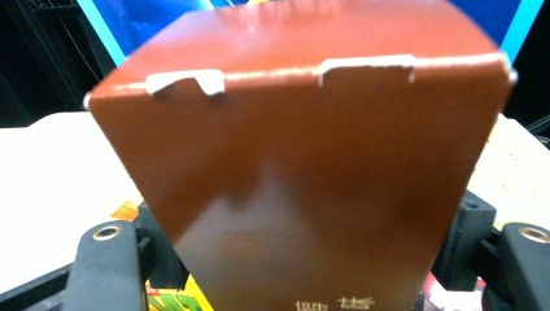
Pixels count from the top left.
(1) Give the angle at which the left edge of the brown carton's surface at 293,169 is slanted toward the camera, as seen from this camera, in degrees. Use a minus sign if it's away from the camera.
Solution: -4
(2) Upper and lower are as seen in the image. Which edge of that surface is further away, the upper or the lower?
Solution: Lower
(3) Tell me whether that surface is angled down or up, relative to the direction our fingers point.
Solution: Down
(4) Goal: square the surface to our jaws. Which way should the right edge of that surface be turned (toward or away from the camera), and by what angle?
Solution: Turn it away from the camera by 6°
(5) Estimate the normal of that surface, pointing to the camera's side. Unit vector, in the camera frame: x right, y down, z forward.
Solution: x=-0.10, y=0.61, z=-0.79
